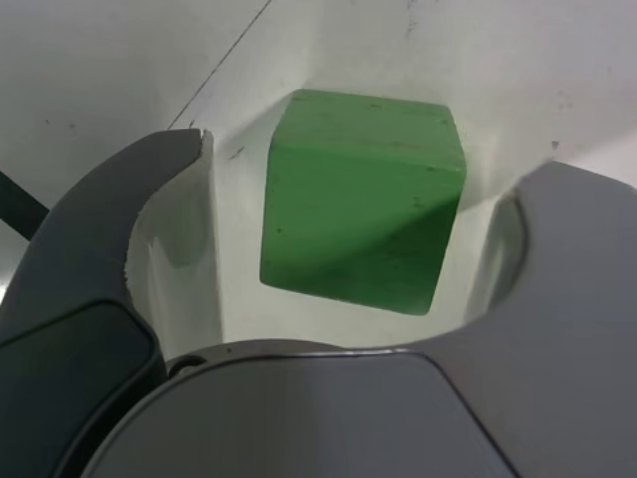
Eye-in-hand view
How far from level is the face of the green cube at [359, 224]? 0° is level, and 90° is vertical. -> 3°
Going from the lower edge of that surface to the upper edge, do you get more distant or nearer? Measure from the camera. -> Nearer
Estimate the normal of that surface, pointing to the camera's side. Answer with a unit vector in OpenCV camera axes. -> (-0.11, 0.48, -0.87)
